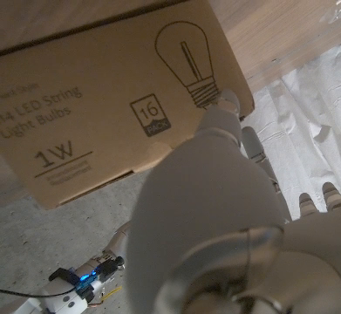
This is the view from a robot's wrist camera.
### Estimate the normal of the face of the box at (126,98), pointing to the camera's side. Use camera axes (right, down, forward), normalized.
x=-0.22, y=0.13, z=-0.97

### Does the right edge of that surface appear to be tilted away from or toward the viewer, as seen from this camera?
Toward the viewer

